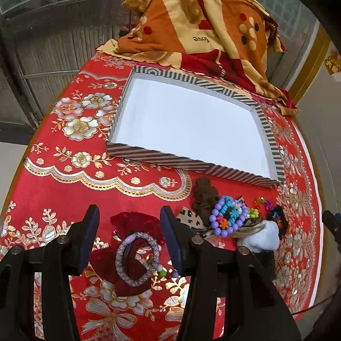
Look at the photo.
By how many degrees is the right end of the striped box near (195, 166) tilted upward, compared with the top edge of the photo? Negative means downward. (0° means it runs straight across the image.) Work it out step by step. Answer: Ends: right (280, 187); left (107, 148)
Result: -13
